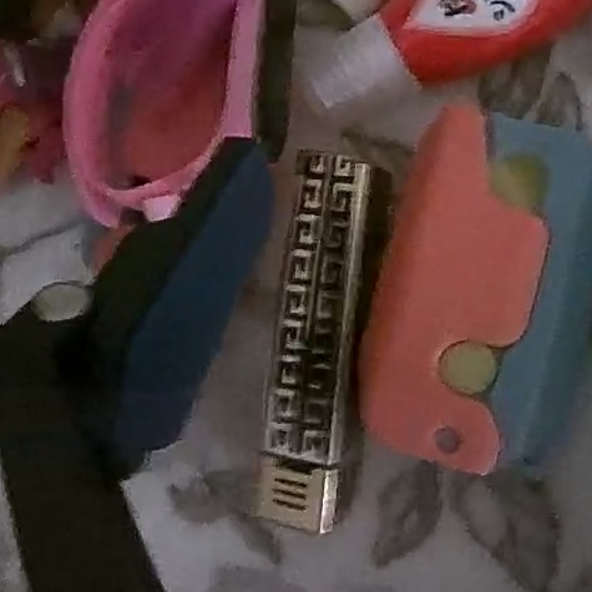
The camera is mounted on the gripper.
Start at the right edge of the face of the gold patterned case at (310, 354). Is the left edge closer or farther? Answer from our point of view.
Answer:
Farther.
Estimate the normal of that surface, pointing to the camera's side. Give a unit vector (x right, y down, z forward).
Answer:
x=-0.36, y=-0.01, z=-0.93
